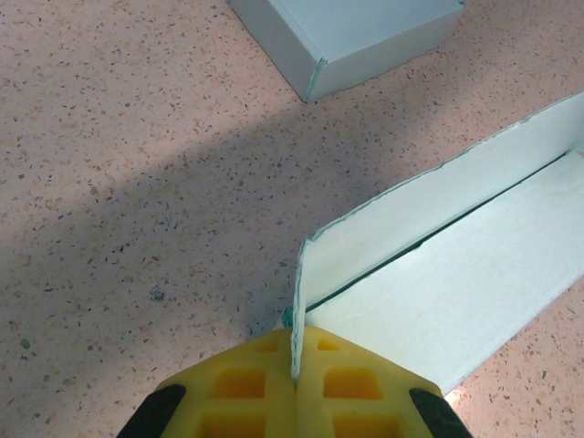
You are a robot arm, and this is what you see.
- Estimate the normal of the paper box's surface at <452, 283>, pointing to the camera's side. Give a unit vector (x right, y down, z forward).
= [0.25, -0.34, -0.91]
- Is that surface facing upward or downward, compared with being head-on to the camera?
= Up.
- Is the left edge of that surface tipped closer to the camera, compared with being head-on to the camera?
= Yes.
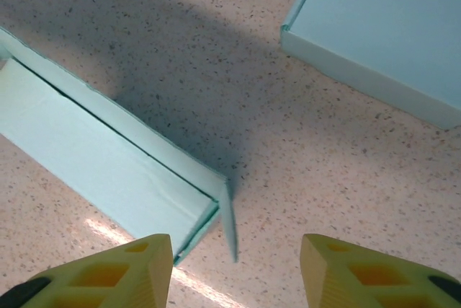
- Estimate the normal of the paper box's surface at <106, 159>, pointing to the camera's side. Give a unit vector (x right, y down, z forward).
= [-0.10, -0.05, -0.99]
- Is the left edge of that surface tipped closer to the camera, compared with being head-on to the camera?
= No.
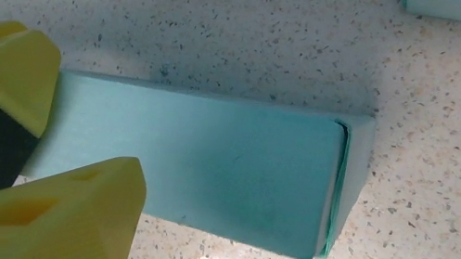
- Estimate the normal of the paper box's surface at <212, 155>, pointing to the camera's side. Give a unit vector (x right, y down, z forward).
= [-0.38, -0.05, -0.92]
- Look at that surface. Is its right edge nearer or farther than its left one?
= Nearer.
